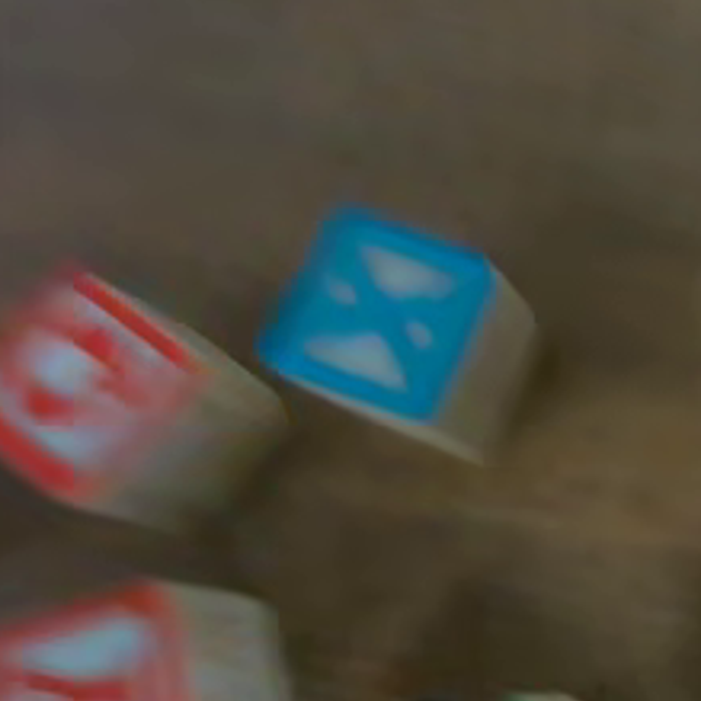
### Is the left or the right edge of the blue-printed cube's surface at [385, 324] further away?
the left edge

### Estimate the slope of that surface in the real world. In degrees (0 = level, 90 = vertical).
1°

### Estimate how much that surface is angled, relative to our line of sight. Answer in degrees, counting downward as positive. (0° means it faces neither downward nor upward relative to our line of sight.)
-20

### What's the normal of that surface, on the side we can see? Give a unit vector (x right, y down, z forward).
(-0.41, -0.30, -0.86)

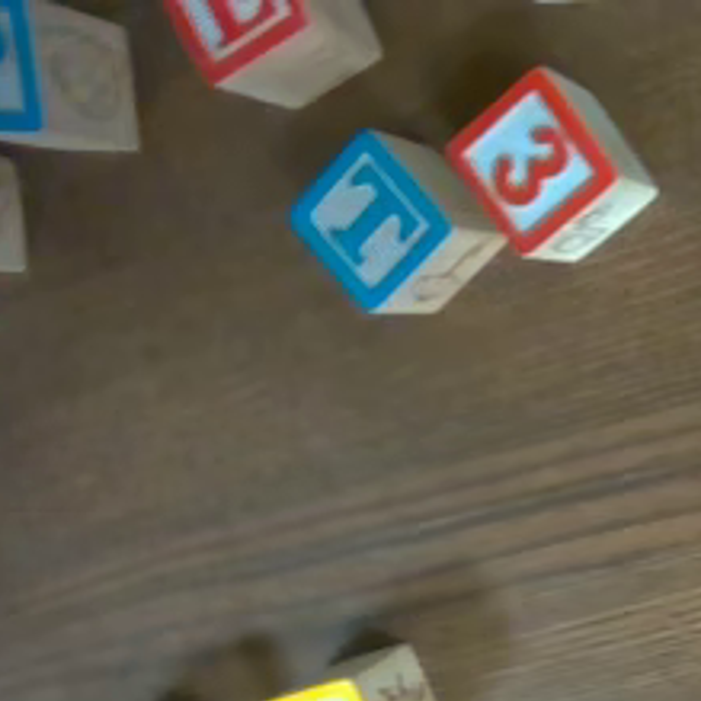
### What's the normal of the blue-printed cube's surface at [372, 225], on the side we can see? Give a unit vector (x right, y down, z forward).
(-0.54, 0.04, -0.84)

